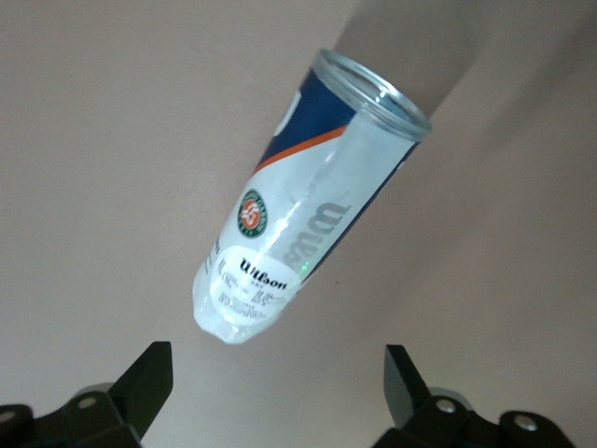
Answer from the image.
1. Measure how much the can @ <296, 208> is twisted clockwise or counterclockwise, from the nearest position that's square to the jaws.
34 degrees clockwise
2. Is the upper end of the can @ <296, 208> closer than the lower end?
yes
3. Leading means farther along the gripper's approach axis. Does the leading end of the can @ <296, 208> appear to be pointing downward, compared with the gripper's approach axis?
yes
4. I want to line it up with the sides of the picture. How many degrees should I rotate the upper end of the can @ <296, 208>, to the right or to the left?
turn it 33 degrees to the left
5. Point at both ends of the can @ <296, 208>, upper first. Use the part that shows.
<381, 77> and <213, 336>
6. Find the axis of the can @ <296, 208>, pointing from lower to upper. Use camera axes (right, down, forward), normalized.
x=0.48, y=-0.71, z=-0.52
